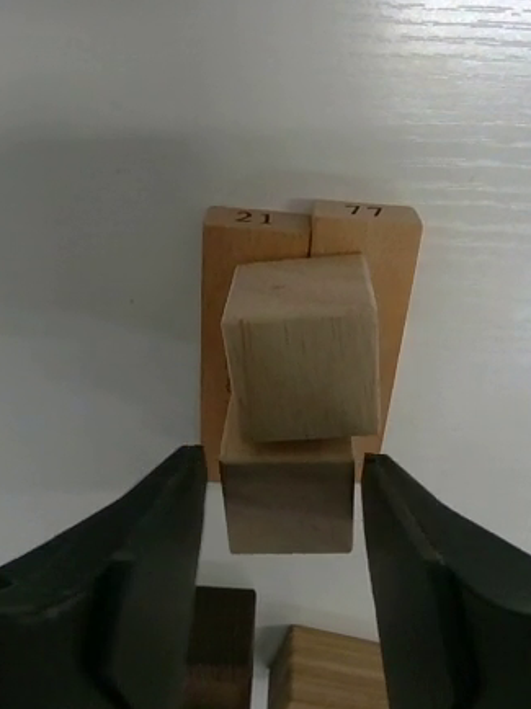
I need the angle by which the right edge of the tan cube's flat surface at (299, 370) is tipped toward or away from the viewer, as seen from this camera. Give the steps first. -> Normal (right, down, forward): (-0.07, 0.47, -0.88)
Result: 2 degrees toward
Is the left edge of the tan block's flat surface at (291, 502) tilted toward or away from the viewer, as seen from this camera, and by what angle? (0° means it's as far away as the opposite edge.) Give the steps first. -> Normal (right, down, forward): (-0.05, 0.50, -0.86)
Result: 1 degree away
